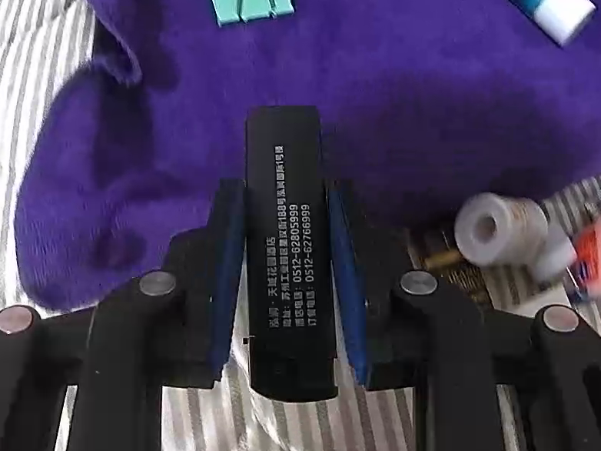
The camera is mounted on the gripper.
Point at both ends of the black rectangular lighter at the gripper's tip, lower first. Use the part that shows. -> (299, 402) and (284, 105)
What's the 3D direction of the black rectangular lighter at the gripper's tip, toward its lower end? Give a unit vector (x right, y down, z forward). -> [0.06, 0.97, -0.22]
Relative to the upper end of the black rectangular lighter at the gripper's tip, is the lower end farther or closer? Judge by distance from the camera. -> Closer
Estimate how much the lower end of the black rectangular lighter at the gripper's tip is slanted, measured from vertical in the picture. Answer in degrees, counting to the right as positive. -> 3
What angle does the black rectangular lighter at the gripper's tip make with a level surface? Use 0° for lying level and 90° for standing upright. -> 5°
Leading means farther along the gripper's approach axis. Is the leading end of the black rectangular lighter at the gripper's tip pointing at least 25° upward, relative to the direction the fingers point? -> Yes
